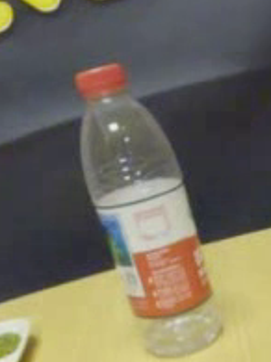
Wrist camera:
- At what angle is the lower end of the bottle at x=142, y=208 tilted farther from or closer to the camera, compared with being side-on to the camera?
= 5 degrees farther.
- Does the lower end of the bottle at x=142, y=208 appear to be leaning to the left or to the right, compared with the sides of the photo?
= Right.
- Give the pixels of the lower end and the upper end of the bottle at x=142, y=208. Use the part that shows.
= x=186, y=353 and x=97, y=67
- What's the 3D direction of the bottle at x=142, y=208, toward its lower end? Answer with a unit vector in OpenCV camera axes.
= x=0.26, y=0.97, z=0.02
